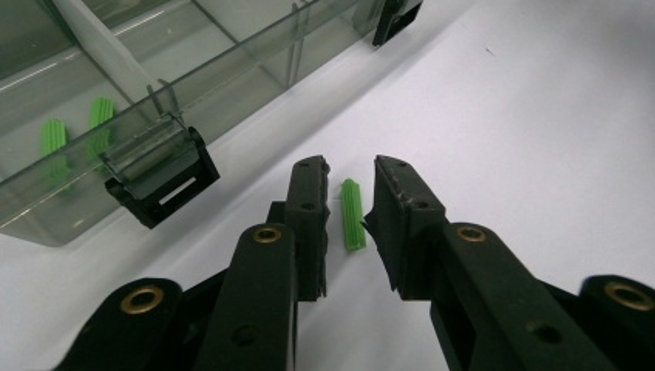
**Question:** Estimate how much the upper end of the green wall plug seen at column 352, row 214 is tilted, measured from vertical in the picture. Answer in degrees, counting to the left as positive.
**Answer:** 6

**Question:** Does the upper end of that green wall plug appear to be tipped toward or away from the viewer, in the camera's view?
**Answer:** Away.

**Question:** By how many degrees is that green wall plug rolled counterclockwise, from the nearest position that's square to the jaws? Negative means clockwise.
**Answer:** 6

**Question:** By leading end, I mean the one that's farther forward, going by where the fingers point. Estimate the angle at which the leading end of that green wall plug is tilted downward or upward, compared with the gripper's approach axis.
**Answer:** 51° up.

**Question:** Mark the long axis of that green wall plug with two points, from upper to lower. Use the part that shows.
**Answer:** column 348, row 178 and column 356, row 251

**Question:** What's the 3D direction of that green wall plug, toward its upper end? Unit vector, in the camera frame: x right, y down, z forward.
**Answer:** [-0.08, -0.92, 0.37]

